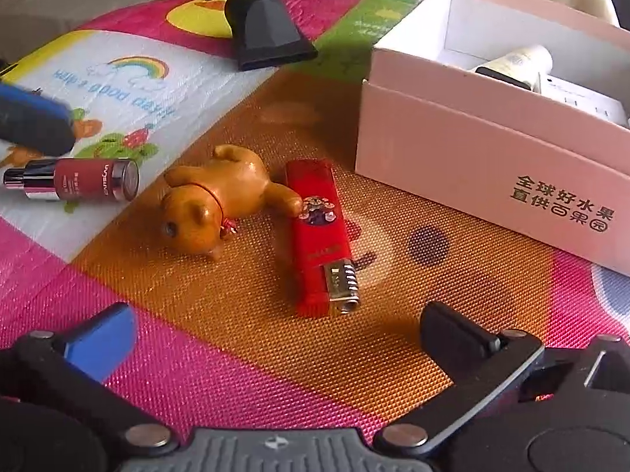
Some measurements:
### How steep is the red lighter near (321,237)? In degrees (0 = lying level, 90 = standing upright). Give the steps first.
Ends: upper (312,157); lower (329,317)
Axis, lower to upper (right, down, forward): [-0.07, -0.74, 0.67]
Up: [0.05, -0.67, -0.74]
Result: 0°

